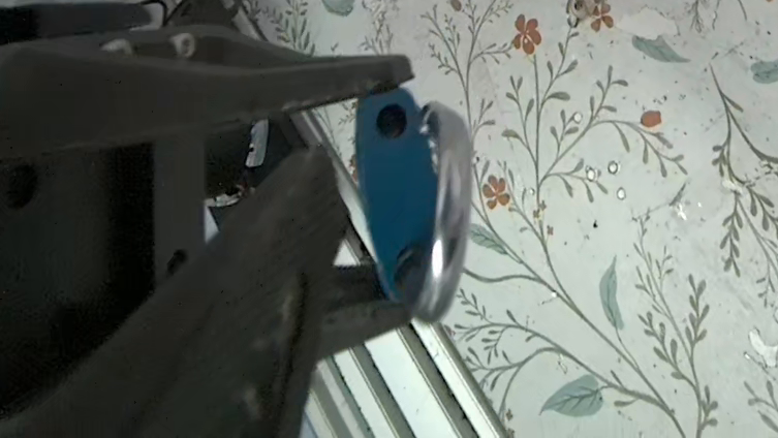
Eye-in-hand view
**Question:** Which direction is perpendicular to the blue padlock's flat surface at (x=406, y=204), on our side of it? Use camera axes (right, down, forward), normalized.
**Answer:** (-0.11, 0.13, -0.98)

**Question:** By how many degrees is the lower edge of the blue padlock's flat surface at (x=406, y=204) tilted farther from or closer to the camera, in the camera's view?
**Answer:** farther by 7°

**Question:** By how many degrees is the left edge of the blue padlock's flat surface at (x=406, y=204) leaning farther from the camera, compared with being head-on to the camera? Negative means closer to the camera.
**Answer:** 5

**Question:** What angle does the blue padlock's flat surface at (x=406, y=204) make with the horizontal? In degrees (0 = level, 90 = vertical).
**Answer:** 31°

